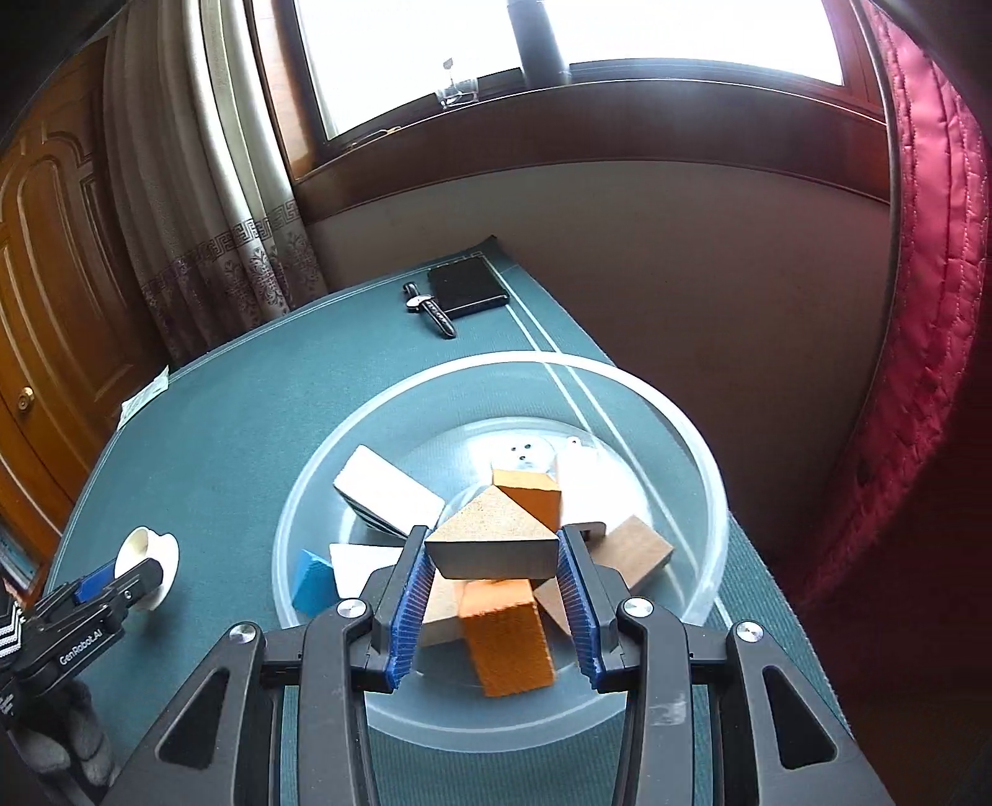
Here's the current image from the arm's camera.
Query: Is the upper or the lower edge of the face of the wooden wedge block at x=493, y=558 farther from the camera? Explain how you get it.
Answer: Normal (right, down, forward): [-0.01, 0.54, -0.84]
Result: lower
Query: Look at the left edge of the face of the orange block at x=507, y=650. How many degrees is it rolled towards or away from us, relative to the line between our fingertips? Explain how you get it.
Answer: Normal (right, down, forward): [-0.01, -0.15, -0.99]
Line between the fingertips: [1.00, 0.00, 0.00]
Result: 1° away
